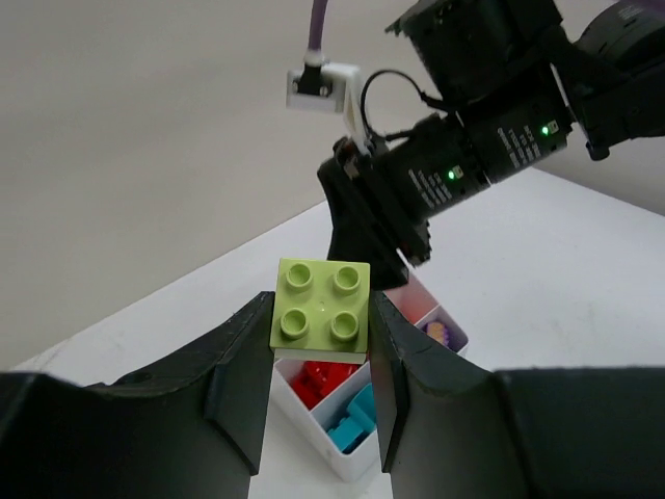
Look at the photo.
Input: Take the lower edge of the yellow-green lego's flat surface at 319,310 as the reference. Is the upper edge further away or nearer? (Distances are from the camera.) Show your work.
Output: Normal (right, down, forward): [0.01, -0.43, -0.90]
Result: further away
